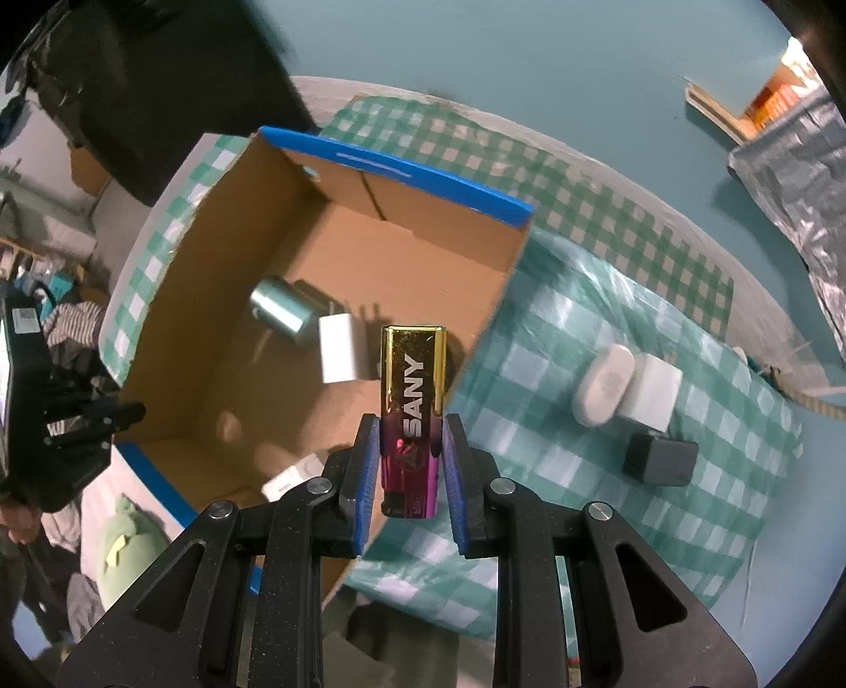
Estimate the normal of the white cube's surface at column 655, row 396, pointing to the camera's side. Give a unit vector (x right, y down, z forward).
x=-0.11, y=-0.13, z=-0.99

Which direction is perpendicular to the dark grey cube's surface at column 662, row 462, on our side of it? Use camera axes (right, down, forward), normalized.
x=-0.10, y=-0.12, z=-0.99

